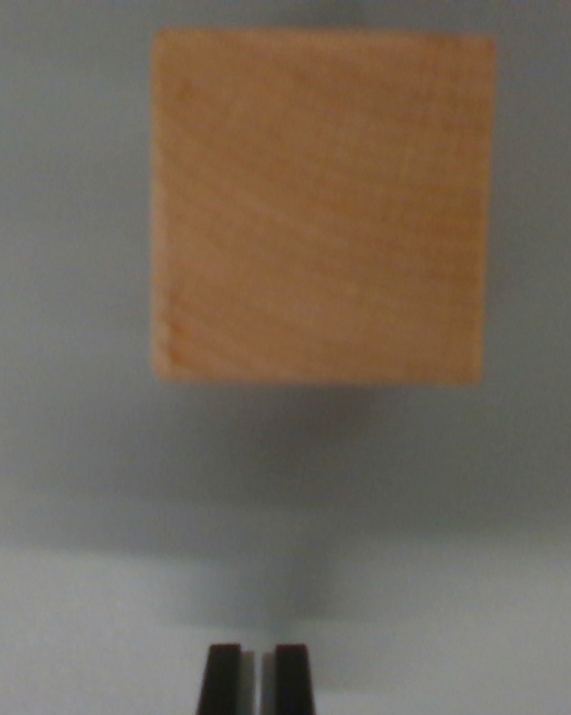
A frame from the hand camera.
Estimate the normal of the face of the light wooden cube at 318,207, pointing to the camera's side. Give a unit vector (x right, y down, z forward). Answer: x=0.07, y=0.07, z=-0.99
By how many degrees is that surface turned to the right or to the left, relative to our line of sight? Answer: to the right by 6°
